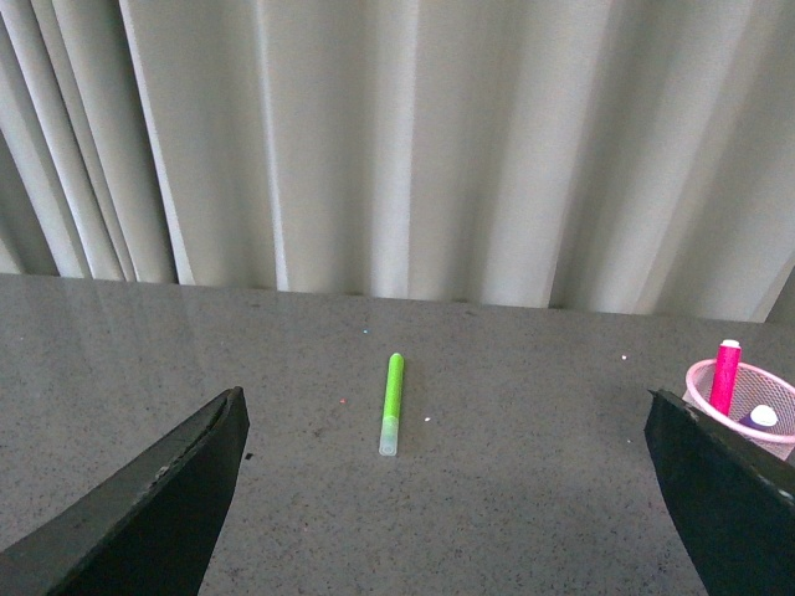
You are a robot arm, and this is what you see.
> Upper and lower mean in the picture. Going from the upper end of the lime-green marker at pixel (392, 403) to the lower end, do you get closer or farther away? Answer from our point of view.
Closer
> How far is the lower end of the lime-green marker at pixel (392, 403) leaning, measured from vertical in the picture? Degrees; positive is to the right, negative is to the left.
-5
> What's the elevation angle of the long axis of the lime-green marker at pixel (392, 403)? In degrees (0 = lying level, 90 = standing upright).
4 deg
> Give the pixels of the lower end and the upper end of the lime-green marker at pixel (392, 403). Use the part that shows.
(387, 455) and (396, 353)
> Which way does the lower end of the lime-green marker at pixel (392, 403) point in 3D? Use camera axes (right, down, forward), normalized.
(-0.06, 0.55, -0.83)
